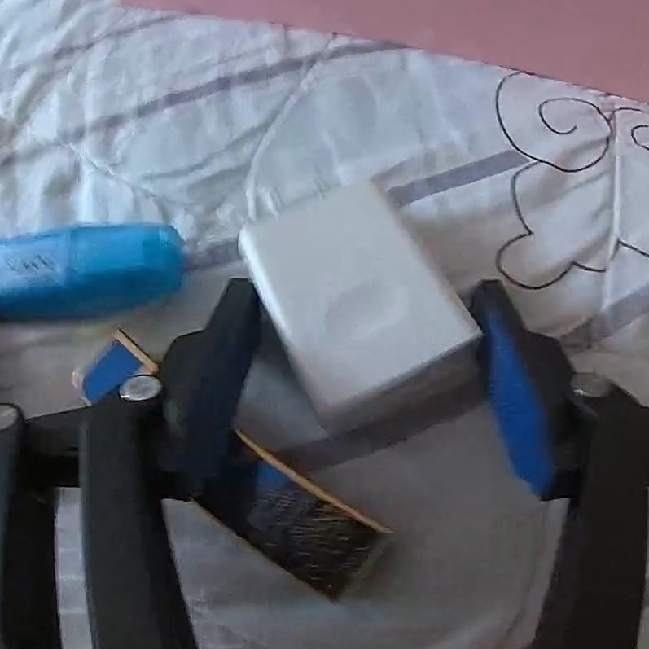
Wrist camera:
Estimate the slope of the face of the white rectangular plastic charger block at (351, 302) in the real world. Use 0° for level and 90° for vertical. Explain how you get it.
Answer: Normal (right, down, forward): [-0.10, -0.35, -0.93]
Up: [-0.12, -0.34, -0.93]
Result: 1 degree
